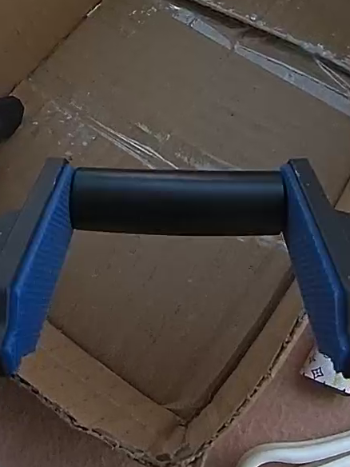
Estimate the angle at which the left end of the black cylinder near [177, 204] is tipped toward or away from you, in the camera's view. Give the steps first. Ends: left [70, 199]; right [285, 203]
Axis, right to left (right, down, forward): (-1.00, -0.02, 0.04)
Result: Away by 2°.
